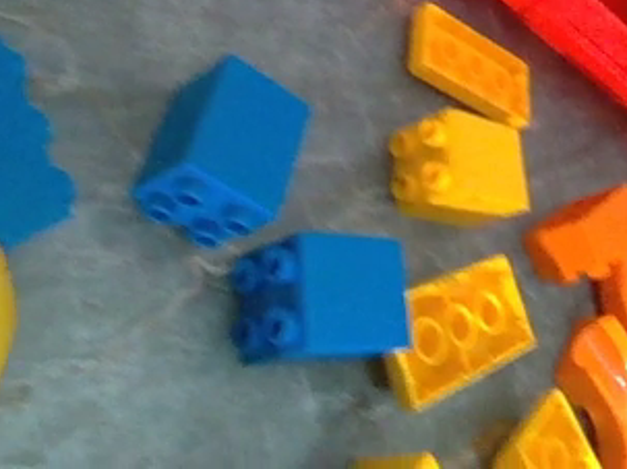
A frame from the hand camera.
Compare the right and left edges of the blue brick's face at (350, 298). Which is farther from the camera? Right
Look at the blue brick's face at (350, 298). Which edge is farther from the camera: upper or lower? Upper
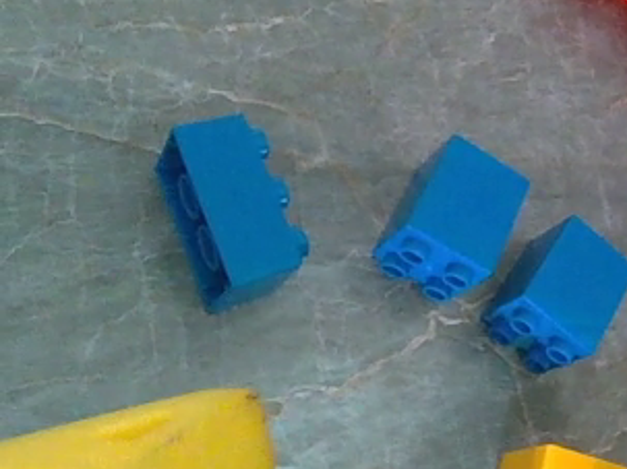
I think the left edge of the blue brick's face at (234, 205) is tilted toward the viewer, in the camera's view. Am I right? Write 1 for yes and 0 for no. 1
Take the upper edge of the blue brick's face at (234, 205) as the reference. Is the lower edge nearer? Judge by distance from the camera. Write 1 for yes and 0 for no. 1
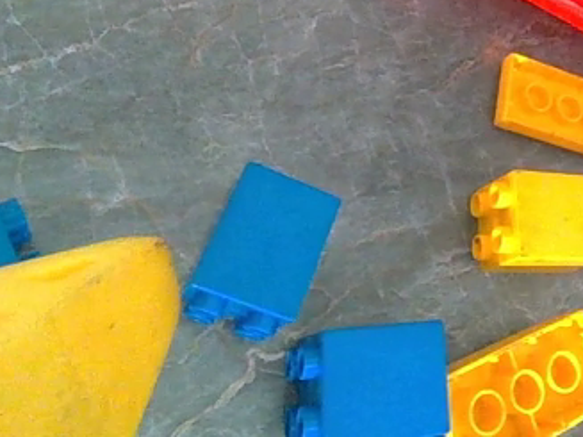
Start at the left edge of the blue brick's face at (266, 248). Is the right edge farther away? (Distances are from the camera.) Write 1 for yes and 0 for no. 1
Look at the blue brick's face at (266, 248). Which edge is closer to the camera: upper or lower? Lower
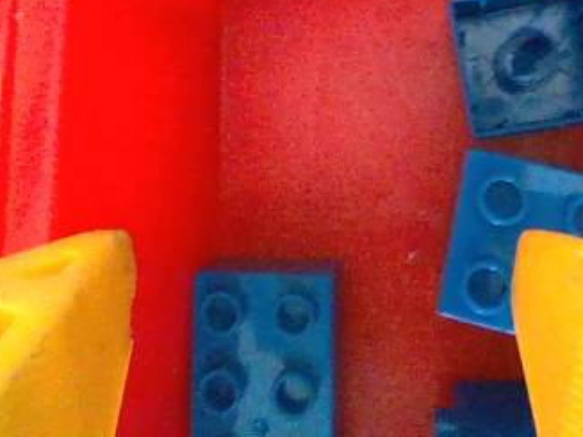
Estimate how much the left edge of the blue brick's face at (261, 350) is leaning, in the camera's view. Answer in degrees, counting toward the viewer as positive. -15
